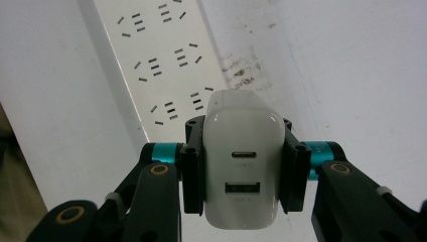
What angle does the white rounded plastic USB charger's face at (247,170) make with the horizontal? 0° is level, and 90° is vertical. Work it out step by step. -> Normal (right, down, forward): (0.00, 0.22, -0.97)
Up: (0.05, 0.06, -1.00)
Result: 10°
